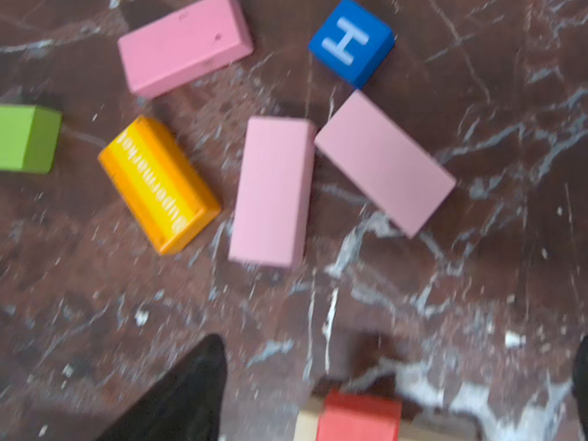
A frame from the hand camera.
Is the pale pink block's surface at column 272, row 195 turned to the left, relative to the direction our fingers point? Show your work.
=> Normal (right, down, forward): [-0.36, 0.02, -0.93]
Fingers: [0.20, -0.63, 0.75]
Result: Yes
